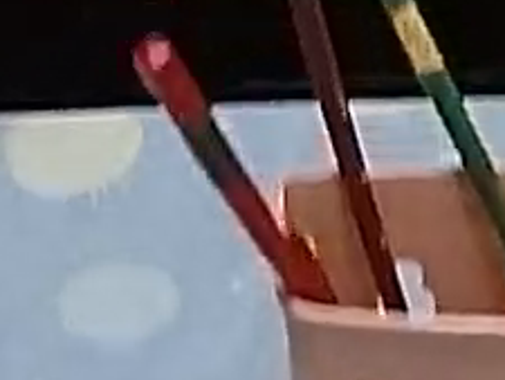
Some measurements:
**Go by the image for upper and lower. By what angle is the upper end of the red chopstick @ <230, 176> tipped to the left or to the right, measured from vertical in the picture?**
Left by 34 deg

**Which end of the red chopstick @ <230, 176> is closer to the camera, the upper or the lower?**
Upper

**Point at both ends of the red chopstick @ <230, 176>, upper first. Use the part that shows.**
<141, 39> and <323, 311>

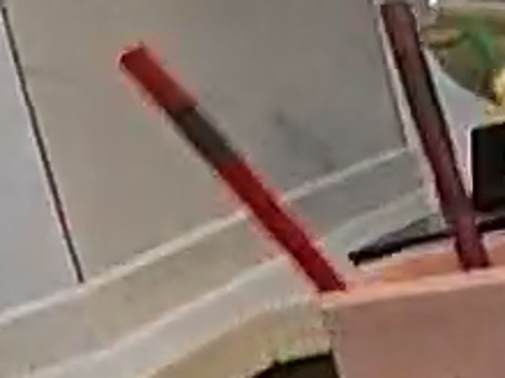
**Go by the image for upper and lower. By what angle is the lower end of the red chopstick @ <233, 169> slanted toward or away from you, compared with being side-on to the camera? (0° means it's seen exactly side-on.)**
Toward by 4 deg

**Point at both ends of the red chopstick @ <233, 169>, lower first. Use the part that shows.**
<338, 293> and <127, 47>

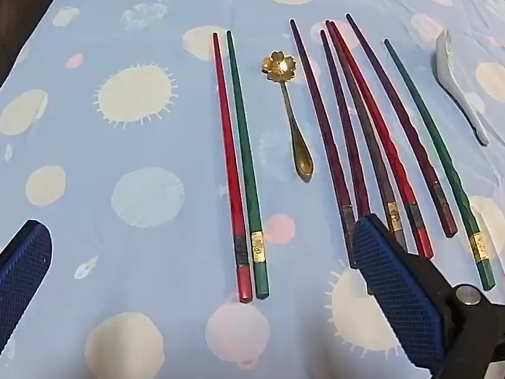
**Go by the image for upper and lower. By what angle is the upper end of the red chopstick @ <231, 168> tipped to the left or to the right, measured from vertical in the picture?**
Left by 7 deg

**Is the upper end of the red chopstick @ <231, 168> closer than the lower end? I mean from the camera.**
No

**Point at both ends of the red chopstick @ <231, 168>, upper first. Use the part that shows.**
<214, 33> and <246, 302>

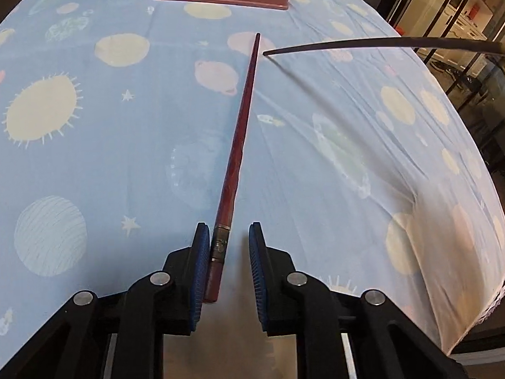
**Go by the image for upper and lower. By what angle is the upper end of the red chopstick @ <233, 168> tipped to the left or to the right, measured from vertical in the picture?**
Right by 10 deg

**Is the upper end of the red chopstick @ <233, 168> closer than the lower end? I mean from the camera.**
No

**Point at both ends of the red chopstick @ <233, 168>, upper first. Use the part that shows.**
<257, 32> and <208, 302>

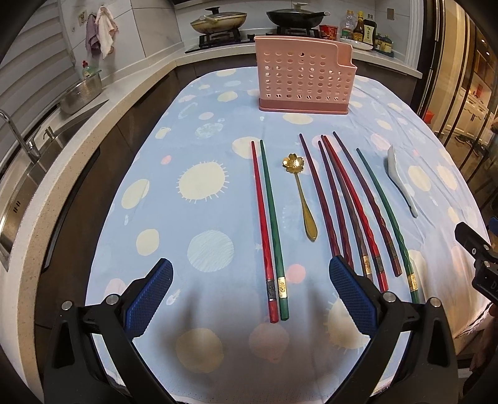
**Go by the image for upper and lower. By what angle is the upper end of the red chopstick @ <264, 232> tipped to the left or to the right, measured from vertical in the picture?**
Left by 7 deg

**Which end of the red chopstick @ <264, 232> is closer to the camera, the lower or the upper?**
Lower

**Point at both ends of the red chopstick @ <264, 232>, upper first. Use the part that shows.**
<252, 141> and <274, 322>

